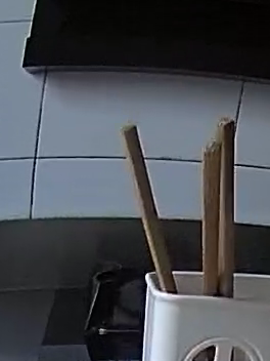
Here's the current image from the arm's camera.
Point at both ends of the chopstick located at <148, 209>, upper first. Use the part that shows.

<127, 123> and <170, 295>

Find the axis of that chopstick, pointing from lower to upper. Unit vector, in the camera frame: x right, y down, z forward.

(-0.24, -0.88, -0.40)

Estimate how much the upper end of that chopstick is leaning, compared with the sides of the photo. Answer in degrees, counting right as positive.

-14

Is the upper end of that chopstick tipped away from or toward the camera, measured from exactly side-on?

toward

